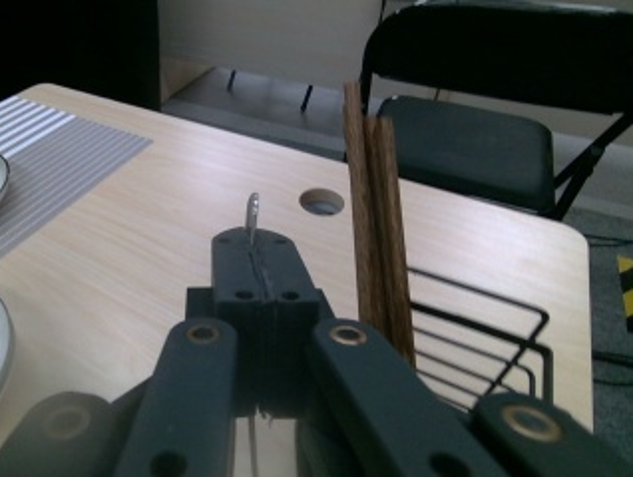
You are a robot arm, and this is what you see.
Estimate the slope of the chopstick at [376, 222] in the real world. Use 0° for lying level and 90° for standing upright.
46 deg
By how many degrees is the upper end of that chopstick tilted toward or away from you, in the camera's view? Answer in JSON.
{"direction": "away", "degrees": 1}
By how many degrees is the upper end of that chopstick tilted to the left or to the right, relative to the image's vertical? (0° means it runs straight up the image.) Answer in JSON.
{"direction": "left", "degrees": 6}
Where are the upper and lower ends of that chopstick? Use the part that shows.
[362, 79] and [390, 364]
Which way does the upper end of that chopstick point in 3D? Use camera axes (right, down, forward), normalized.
[-0.09, -1.00, 0.00]
